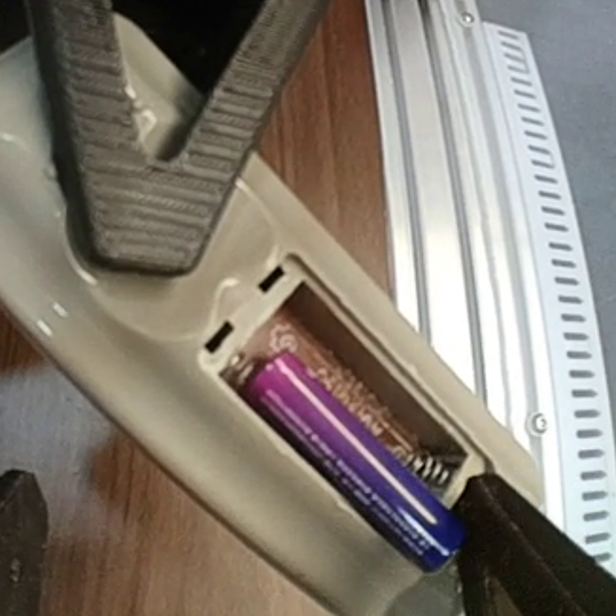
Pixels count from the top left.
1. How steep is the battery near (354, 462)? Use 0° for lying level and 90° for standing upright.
8 degrees.
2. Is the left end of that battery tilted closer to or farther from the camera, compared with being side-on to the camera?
Closer.
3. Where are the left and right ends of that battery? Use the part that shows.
(258, 366) and (452, 556)
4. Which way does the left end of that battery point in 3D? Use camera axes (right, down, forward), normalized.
[-0.69, -0.72, -0.11]
